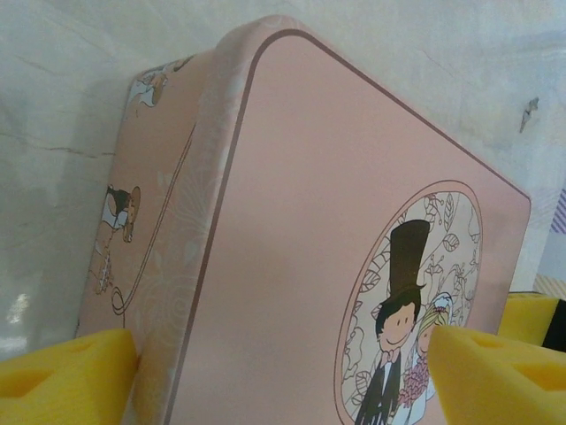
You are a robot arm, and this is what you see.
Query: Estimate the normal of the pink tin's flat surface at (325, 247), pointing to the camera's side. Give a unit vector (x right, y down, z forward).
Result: x=0.61, y=0.16, z=-0.77
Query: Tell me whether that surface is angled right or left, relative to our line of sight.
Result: Right
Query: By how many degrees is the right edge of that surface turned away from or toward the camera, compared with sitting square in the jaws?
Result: Away from the camera by 37 degrees
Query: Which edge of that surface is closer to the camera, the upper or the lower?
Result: The upper edge
